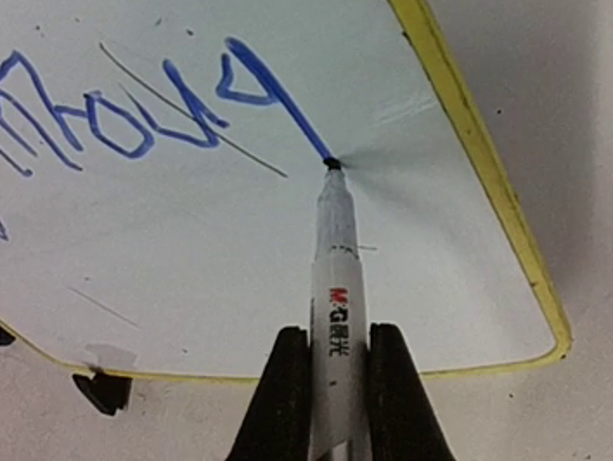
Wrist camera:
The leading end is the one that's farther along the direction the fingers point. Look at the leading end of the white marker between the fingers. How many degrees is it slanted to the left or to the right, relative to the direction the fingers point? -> Left by 1°.
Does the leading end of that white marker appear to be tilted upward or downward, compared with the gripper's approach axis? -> Down.
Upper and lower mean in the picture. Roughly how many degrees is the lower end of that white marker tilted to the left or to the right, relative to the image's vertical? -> Right by 1°.
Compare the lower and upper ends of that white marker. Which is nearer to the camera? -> Lower.
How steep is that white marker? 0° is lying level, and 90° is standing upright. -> 30°.
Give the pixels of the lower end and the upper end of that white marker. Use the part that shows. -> x=342, y=460 and x=334, y=160
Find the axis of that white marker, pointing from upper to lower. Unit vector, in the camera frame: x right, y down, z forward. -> [-0.03, 0.58, -0.81]
